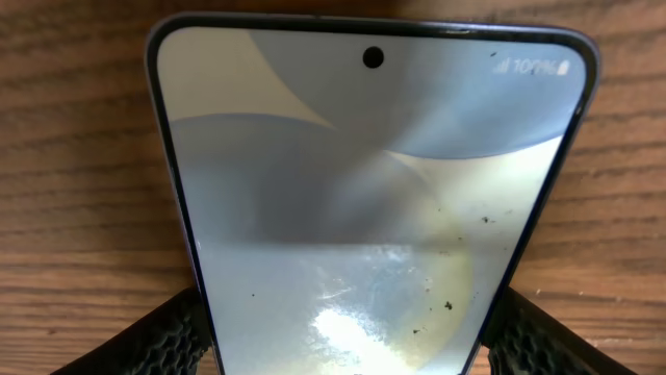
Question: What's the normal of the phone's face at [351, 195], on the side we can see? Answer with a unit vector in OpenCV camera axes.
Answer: [-0.03, 0.48, -0.87]

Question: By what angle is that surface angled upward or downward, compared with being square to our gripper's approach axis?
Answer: down by 3°

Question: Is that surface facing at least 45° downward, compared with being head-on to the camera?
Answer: no

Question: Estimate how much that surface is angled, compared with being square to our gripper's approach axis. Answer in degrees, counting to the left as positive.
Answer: 1

